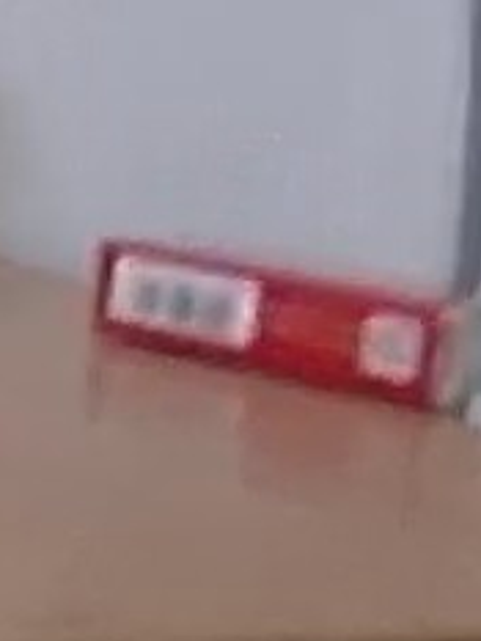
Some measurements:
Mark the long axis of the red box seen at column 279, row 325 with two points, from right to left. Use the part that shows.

column 468, row 370 and column 89, row 283

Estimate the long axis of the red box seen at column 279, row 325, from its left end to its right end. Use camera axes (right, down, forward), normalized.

x=0.91, y=0.18, z=-0.37

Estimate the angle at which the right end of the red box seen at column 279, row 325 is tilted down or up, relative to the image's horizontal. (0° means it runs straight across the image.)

13 degrees down

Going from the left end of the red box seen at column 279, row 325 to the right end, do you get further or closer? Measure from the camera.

closer

